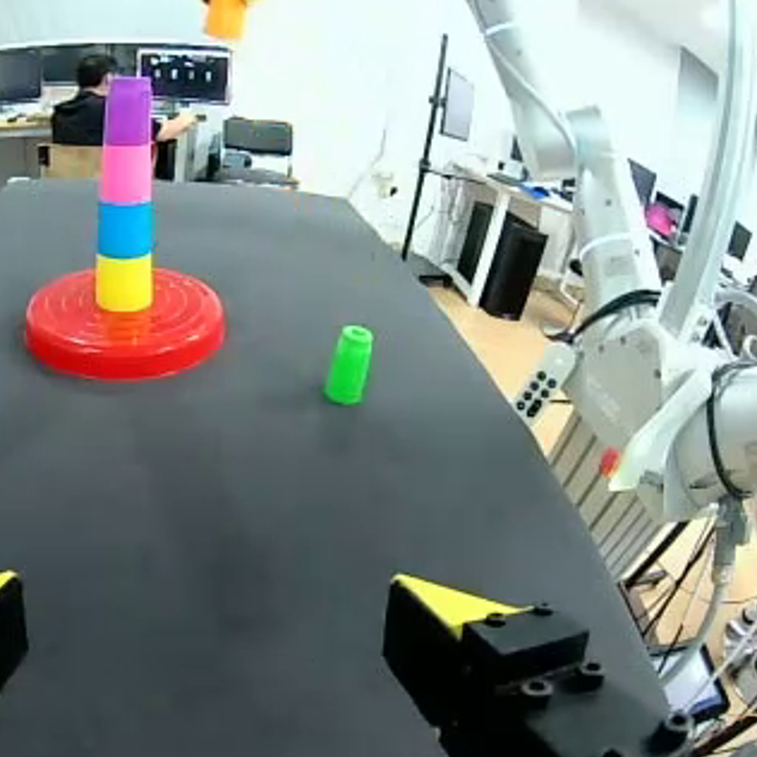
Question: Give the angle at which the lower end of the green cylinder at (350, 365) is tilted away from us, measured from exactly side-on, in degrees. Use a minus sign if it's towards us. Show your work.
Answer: Ends: lower (341, 404); upper (359, 326)
Axis, upper to lower (right, down, forward): x=-0.24, y=0.88, z=0.41
Result: 24

